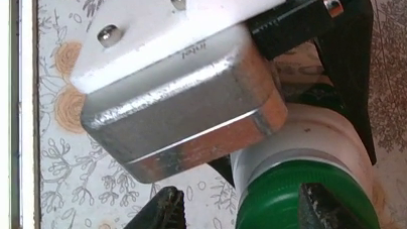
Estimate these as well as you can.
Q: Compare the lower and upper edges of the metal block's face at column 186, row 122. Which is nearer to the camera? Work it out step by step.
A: Normal (right, down, forward): [0.05, 0.65, -0.75]
Result: upper
